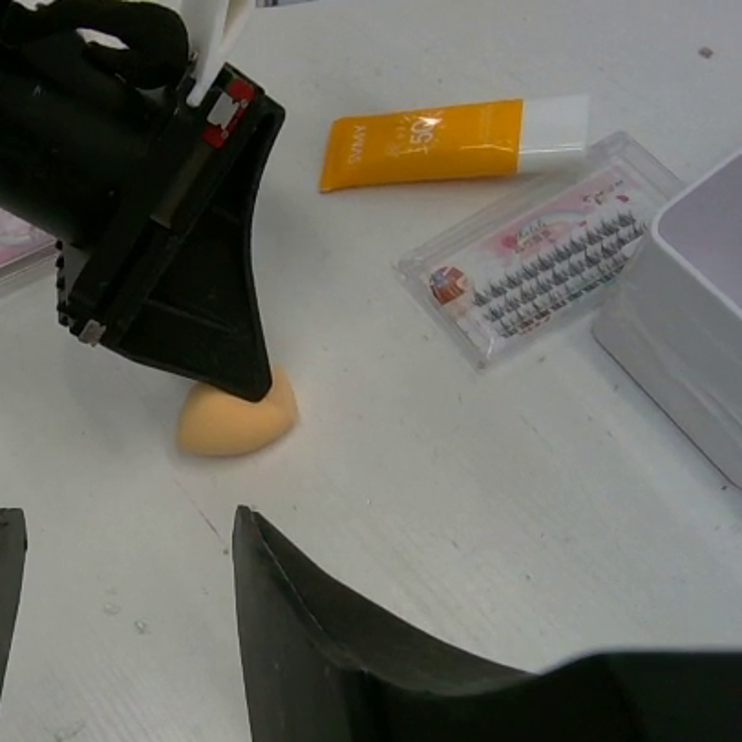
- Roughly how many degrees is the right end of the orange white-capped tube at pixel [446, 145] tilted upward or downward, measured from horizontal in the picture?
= upward by 6 degrees
